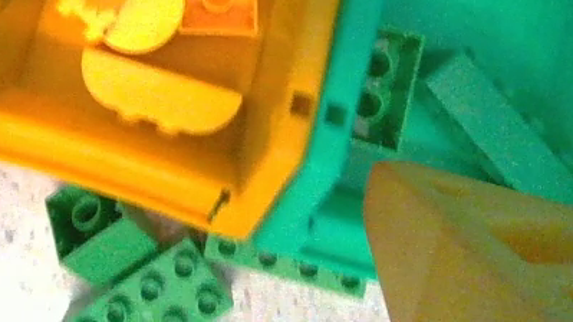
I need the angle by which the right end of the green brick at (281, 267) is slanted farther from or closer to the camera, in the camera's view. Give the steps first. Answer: Ends: right (364, 290); left (205, 245)
Axis, left to right (right, down, forward): (0.96, 0.22, 0.16)
Result: 11 deg farther
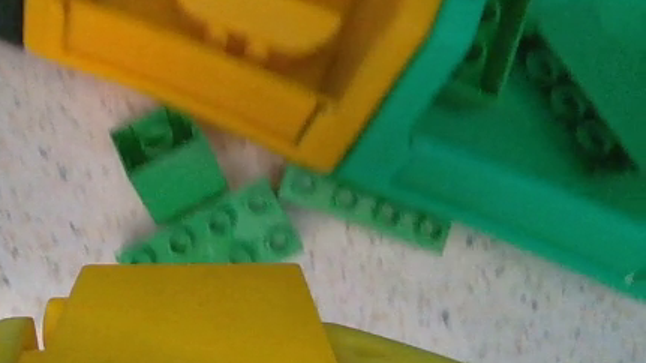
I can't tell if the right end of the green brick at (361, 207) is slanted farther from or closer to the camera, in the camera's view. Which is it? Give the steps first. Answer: Ends: right (446, 238); left (283, 178)
Axis, left to right (right, down, forward): (0.92, 0.34, 0.19)
Result: farther
